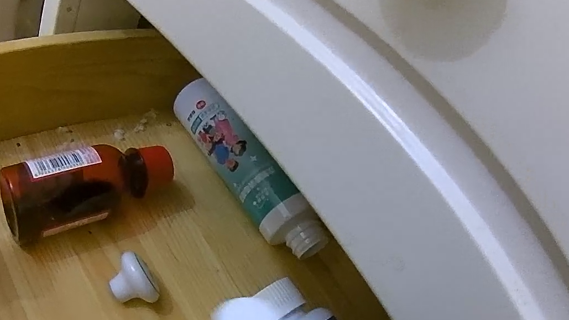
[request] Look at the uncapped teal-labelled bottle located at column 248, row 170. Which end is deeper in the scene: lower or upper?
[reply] Upper.
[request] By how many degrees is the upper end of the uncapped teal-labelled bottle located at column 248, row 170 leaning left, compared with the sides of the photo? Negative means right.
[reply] 38
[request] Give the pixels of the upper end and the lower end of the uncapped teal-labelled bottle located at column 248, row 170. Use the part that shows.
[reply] column 182, row 88 and column 311, row 256
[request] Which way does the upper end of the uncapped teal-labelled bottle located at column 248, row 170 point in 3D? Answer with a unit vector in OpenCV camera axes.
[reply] [-0.57, -0.73, 0.39]
